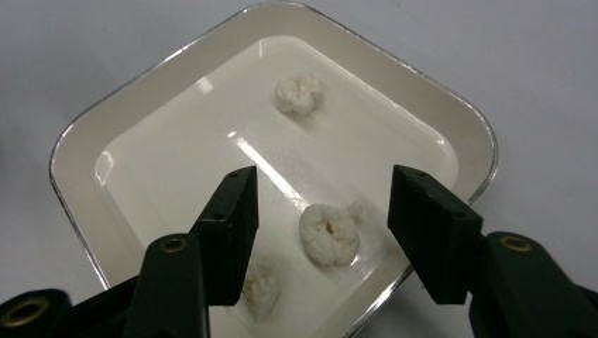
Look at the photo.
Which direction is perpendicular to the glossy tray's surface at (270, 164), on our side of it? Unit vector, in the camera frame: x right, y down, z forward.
x=-0.11, y=-0.47, z=-0.87
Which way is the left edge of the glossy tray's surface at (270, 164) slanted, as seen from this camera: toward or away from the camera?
Away from the camera
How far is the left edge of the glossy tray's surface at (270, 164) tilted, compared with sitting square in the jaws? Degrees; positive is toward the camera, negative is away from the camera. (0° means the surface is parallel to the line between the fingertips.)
-7
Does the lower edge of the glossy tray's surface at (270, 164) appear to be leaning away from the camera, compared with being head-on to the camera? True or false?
False
